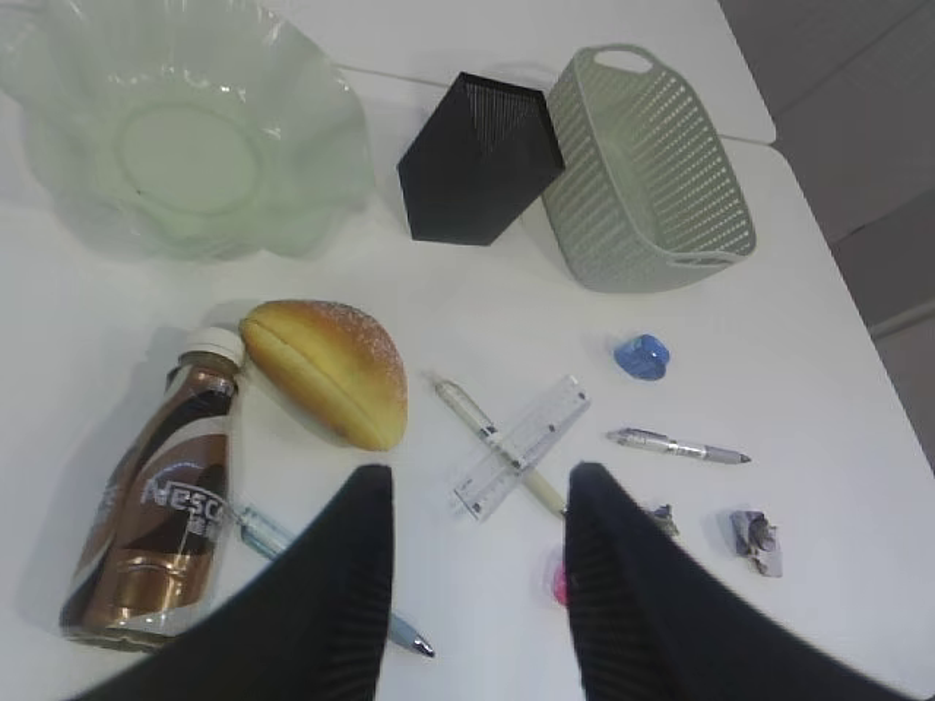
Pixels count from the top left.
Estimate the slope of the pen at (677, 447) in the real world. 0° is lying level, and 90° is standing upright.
0 degrees.
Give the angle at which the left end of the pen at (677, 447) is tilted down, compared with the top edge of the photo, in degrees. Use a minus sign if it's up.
-11
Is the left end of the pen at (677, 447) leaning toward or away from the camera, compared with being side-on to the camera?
Toward the camera.
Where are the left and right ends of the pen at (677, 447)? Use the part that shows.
(608, 433) and (750, 461)
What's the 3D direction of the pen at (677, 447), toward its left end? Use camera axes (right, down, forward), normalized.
x=-0.88, y=-0.20, z=-0.43
